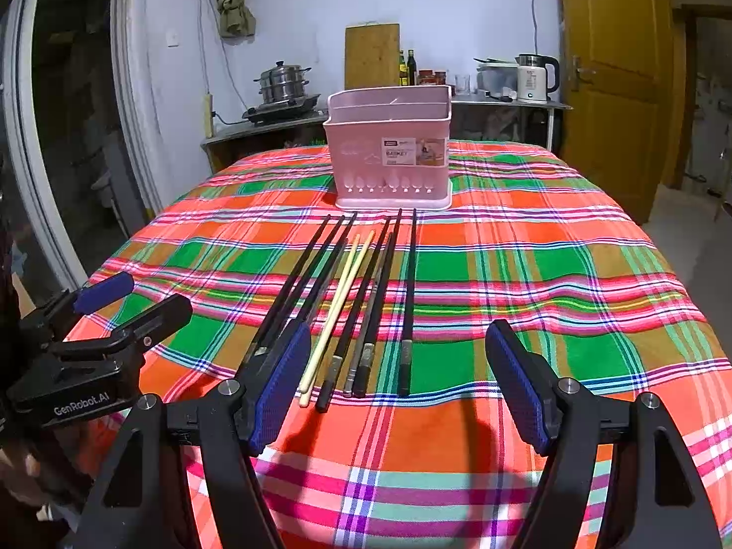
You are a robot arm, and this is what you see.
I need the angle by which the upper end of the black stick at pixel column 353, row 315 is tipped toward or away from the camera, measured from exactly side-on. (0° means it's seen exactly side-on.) 46° away.
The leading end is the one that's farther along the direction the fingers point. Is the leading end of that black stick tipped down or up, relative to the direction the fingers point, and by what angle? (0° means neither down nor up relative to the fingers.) 19° up.
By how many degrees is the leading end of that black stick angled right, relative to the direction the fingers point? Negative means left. 10
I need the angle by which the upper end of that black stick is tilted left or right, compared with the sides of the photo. 20° right.
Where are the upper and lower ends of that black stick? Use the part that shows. column 388, row 218 and column 319, row 412
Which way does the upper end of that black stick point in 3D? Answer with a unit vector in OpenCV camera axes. (0.23, -0.62, 0.75)
